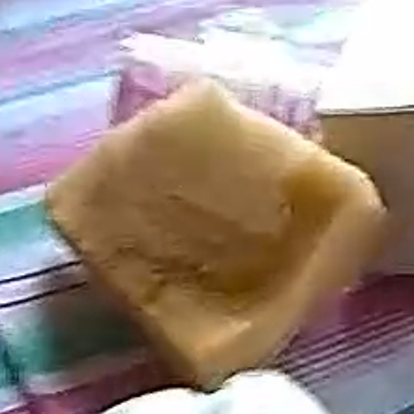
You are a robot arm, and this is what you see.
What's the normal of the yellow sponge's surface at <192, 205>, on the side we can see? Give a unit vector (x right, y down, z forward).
(-0.36, -0.40, -0.84)
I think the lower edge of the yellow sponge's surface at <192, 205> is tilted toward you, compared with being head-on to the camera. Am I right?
yes
